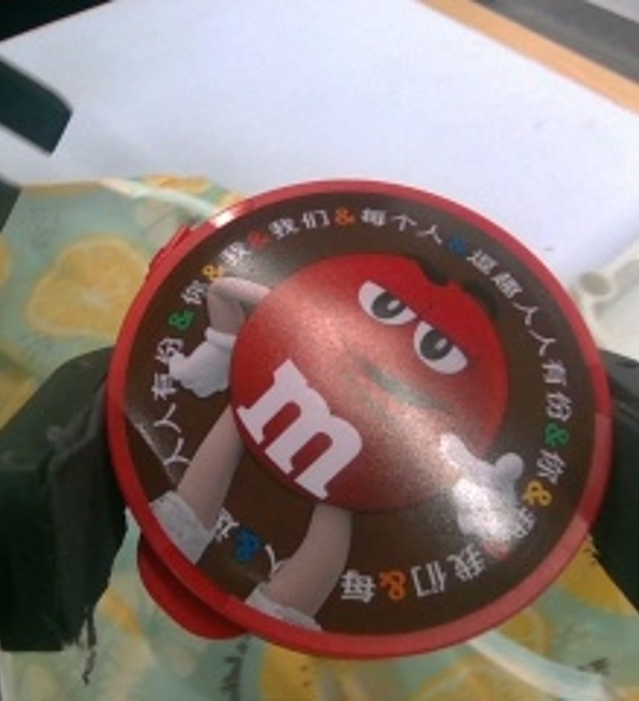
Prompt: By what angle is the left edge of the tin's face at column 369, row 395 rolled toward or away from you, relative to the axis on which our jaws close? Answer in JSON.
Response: {"direction": "toward", "degrees": 1}

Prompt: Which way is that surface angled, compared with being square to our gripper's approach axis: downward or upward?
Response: up

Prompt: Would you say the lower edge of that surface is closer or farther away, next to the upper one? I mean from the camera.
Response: closer

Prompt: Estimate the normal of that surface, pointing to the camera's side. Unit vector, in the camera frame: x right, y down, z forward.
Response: [0.06, -0.35, -0.94]

